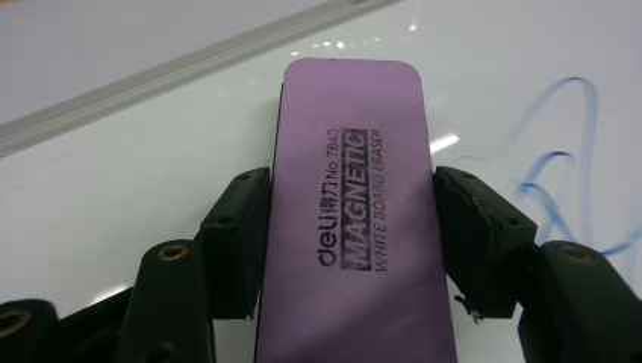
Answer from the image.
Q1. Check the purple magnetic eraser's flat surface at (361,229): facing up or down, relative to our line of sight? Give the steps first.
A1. Normal (right, down, forward): (0.02, -0.42, -0.91)
Result: Up.

